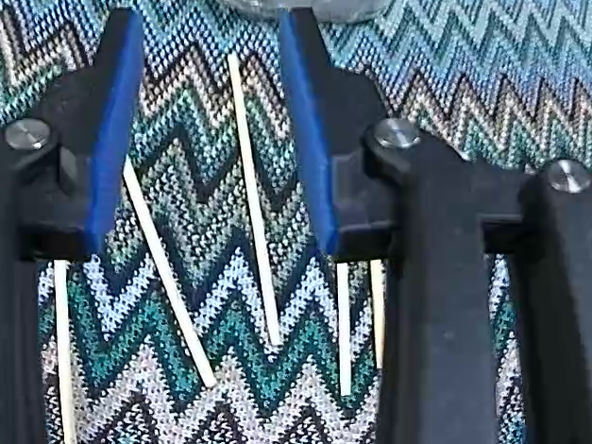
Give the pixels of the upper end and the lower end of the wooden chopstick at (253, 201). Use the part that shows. (231, 51) and (276, 347)
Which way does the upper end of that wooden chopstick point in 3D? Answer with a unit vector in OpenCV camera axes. [-0.18, -0.95, 0.25]
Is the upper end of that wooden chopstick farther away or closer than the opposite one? farther away
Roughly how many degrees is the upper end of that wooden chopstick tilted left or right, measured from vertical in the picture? left by 9 deg
